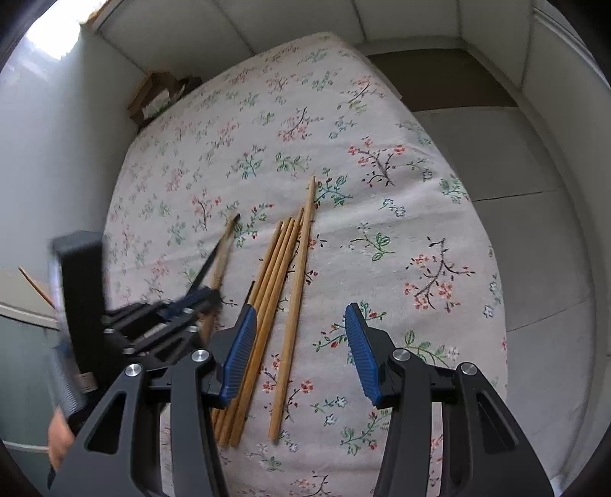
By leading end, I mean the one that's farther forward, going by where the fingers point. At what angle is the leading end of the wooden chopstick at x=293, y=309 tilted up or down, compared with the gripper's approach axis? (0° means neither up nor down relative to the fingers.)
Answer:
Up by 62 degrees
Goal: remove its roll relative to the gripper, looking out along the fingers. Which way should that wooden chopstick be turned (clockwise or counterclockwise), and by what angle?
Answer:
Turn it counterclockwise by 10 degrees
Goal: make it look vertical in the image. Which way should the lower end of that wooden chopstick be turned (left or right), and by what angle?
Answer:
Turn it right by 9 degrees
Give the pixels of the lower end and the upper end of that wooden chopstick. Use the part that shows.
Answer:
x=273, y=440 and x=314, y=175
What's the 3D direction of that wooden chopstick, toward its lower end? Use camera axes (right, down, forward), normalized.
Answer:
x=-0.14, y=0.96, z=-0.25
